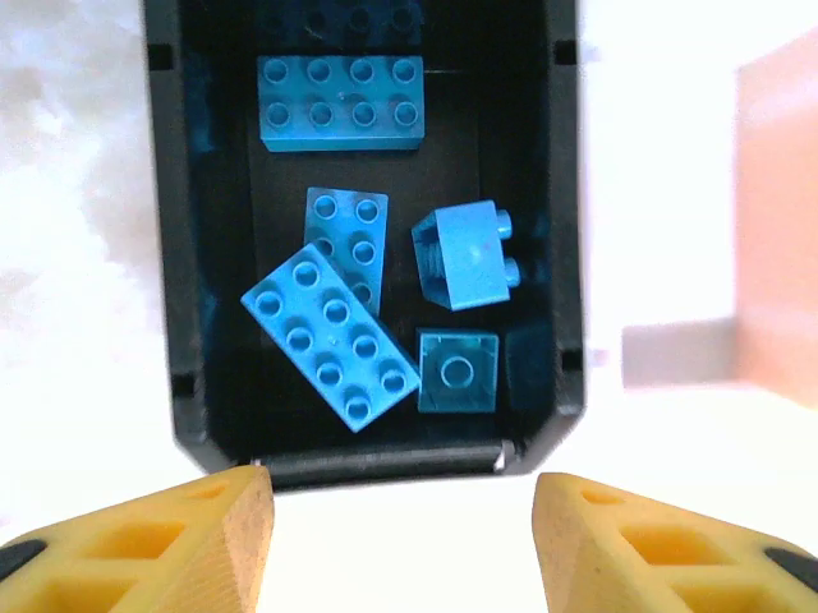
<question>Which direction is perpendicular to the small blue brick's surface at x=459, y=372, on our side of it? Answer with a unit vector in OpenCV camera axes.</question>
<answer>[0.07, 0.03, -1.00]</answer>
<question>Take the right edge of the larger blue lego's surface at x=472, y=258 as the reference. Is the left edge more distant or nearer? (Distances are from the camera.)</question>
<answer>nearer</answer>
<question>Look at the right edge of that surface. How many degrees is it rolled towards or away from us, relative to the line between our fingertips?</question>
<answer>4° away from us</answer>
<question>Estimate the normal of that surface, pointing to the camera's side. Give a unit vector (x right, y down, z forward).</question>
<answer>[0.08, 0.06, -0.99]</answer>
